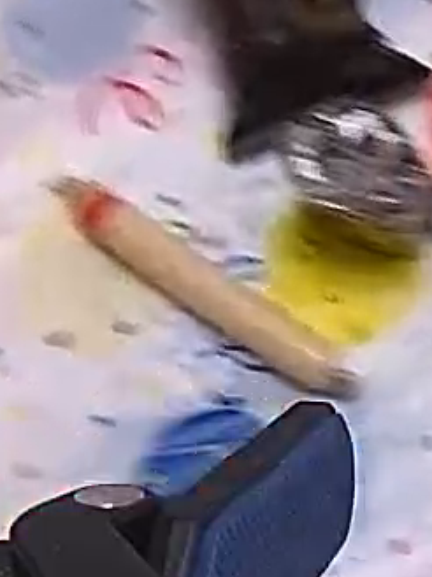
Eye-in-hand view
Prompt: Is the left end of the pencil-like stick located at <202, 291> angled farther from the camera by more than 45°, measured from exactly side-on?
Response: No.

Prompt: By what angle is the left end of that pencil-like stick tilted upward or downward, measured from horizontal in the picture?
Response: Upward by 36°.

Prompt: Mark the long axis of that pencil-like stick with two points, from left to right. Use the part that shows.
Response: <55, 181> and <352, 396>

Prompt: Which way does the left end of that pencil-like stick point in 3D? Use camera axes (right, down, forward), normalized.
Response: (-0.77, -0.53, 0.36)

